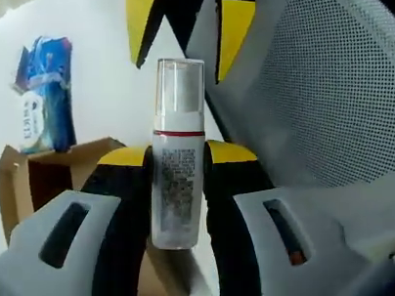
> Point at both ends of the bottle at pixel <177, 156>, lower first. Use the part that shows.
<174, 249> and <179, 59>
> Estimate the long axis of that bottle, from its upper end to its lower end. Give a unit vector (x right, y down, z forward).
[-0.01, 0.99, 0.12]
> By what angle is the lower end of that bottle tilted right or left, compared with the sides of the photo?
left by 2 deg
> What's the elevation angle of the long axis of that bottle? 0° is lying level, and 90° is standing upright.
18 deg
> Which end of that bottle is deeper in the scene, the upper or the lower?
lower
